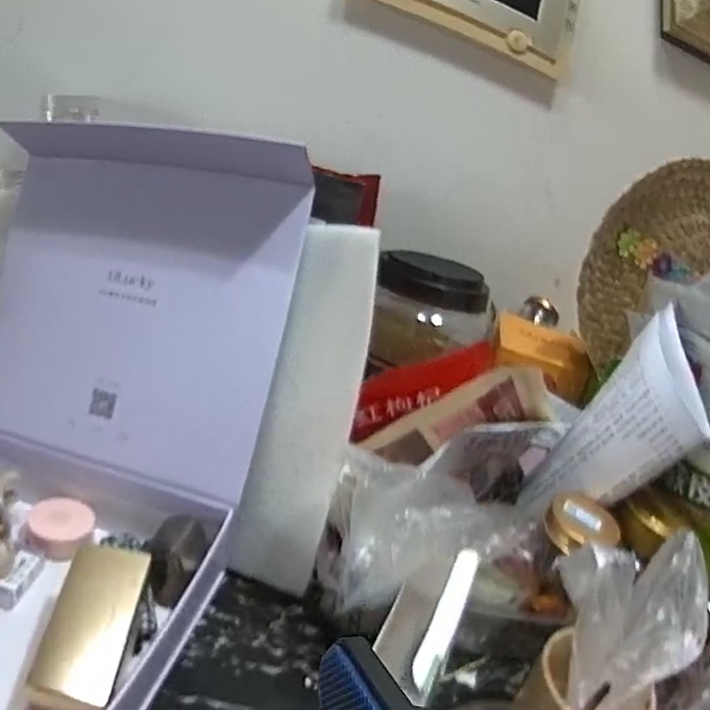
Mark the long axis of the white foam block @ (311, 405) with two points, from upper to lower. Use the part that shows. (351, 223) and (261, 585)
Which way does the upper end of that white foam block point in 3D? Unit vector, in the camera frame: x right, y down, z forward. [0.24, -0.97, -0.02]
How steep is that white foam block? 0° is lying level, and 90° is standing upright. 72 degrees
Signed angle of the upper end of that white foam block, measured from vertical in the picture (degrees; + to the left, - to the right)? -14
